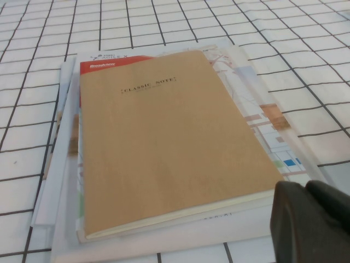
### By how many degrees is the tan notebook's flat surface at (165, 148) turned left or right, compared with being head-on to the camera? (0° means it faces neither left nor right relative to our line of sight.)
9° left

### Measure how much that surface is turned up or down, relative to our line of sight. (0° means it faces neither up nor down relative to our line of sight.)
46° up

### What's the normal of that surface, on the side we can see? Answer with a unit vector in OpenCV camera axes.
[-0.09, -0.75, -0.66]

